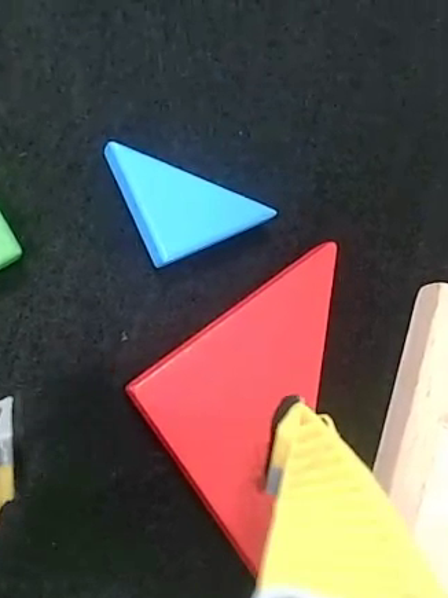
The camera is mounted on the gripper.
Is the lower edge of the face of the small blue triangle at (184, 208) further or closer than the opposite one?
Closer.
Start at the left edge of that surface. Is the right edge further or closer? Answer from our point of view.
Further.
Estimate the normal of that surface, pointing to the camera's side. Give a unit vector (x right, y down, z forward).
(0.38, -0.14, -0.92)
